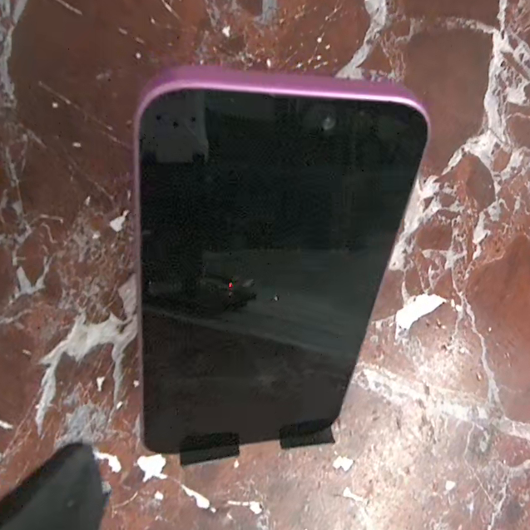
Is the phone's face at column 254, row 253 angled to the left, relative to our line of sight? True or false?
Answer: False.
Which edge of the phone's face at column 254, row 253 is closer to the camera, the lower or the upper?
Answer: Upper.
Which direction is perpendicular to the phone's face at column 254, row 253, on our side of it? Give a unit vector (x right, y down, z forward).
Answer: (0.11, 0.74, -0.66)
